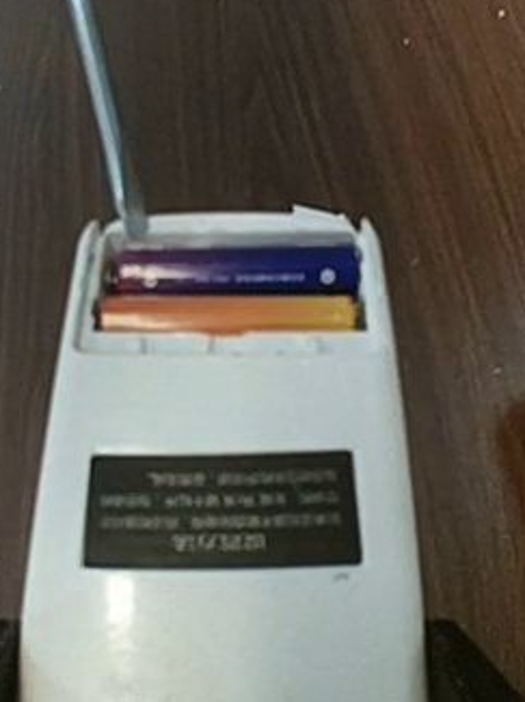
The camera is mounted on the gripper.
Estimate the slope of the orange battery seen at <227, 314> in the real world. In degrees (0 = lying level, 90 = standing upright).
43 degrees
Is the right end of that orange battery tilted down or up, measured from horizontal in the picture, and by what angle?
0 degrees
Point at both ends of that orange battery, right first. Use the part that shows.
<355, 314> and <100, 314>
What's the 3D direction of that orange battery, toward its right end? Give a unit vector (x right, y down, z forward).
(1.00, 0.00, 0.04)
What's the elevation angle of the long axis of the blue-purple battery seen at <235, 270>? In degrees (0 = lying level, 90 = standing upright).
42 degrees
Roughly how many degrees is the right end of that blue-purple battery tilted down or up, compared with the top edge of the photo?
Up by 1 degree
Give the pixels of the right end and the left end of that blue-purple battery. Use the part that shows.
<359, 268> and <111, 272>
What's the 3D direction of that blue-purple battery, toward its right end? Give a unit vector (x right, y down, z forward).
(1.00, -0.01, 0.01)
